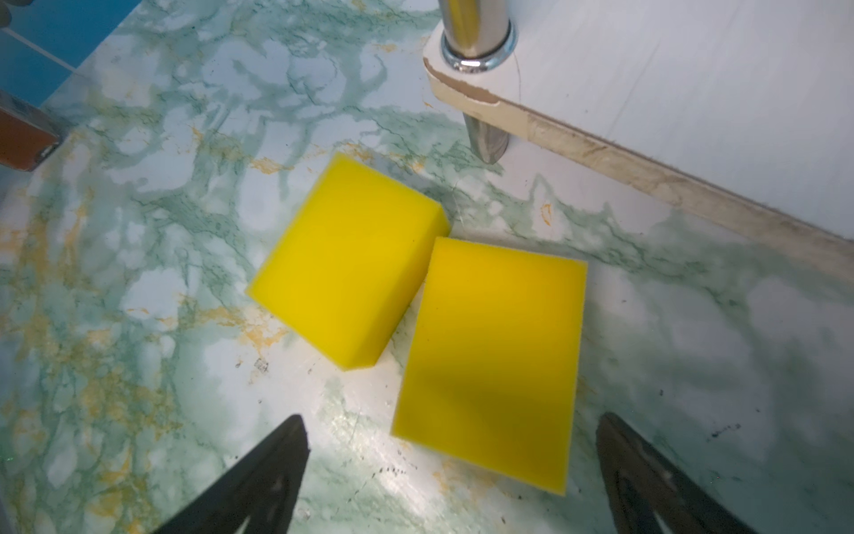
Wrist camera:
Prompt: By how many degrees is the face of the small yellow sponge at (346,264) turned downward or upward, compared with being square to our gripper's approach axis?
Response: 43° up

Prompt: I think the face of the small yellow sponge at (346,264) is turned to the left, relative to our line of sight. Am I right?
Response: Yep

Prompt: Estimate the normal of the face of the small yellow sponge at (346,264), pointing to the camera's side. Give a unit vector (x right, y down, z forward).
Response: x=-0.24, y=-0.24, z=-0.94

